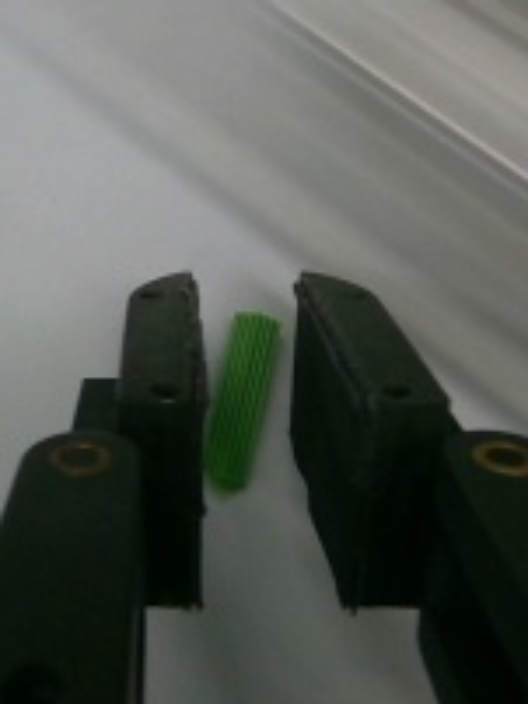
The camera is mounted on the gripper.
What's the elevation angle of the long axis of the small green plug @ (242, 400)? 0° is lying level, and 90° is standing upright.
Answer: 1°
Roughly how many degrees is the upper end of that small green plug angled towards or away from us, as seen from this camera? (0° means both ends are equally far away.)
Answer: away from us by 6°
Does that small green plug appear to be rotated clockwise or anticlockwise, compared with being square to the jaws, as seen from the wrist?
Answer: clockwise
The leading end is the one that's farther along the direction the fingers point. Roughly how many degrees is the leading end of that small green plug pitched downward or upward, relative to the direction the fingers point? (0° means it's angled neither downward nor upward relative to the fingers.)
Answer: upward by 59°
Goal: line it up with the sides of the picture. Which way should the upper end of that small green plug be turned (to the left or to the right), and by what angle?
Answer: turn it to the left by 12°
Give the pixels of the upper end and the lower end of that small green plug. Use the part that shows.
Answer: (261, 312) and (222, 491)
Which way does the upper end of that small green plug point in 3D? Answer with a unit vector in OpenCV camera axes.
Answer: [0.21, -0.96, 0.17]
